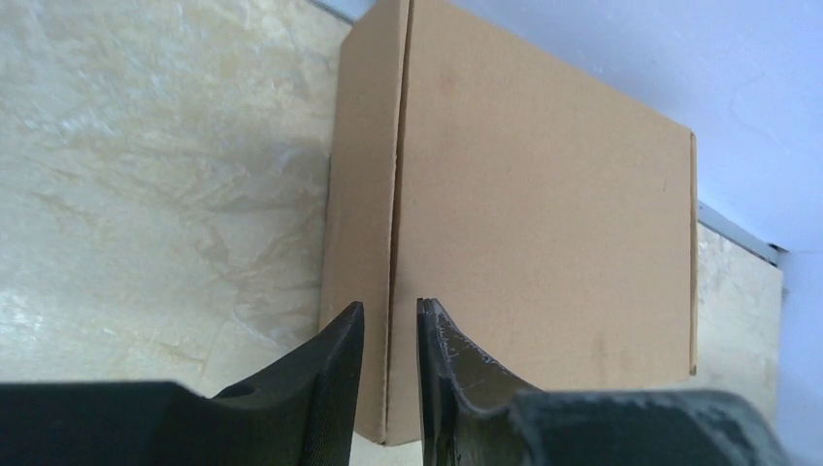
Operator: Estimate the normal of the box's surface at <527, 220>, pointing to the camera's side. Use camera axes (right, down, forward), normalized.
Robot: [0.53, -0.04, -0.84]
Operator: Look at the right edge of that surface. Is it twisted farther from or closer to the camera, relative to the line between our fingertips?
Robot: farther from the camera
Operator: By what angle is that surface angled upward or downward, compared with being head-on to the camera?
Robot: upward by 5°
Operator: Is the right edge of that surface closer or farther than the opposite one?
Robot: farther
